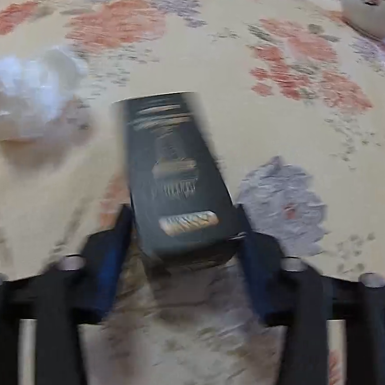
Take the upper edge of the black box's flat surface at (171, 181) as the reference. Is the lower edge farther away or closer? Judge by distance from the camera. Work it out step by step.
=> Normal (right, down, forward): x=0.05, y=-0.51, z=-0.86
Result: closer
